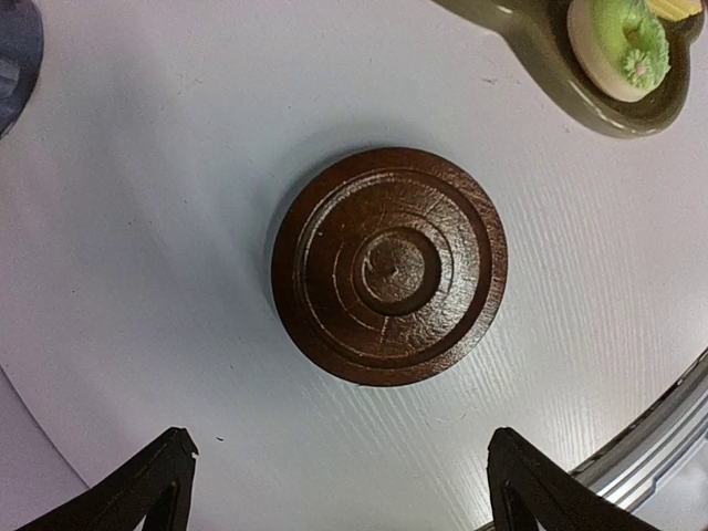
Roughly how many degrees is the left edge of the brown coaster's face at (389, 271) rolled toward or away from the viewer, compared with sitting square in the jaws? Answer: 8° toward the viewer
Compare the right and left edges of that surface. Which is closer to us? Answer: the left edge
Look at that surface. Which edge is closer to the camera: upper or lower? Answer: the upper edge
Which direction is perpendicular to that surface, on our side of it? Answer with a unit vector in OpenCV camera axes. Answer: (0.17, 0.19, -0.97)
